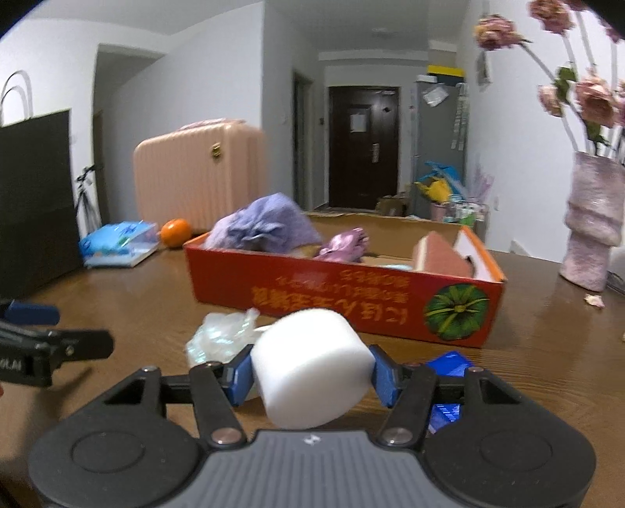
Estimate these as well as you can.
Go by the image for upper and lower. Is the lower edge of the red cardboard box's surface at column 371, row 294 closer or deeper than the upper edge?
Deeper.
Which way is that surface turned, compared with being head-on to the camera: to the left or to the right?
Left.
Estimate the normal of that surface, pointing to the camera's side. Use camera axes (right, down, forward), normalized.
(-0.31, 0.36, -0.88)
